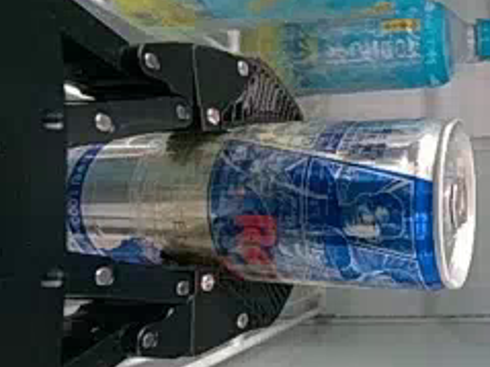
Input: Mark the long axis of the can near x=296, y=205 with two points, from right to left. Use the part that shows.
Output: x=475, y=208 and x=66, y=202
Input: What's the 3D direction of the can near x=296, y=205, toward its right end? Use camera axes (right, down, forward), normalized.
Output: [0.84, 0.00, -0.54]
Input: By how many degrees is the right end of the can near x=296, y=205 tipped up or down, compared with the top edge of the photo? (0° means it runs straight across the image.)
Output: 1 degree down
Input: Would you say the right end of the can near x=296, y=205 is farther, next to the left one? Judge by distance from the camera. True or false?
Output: false
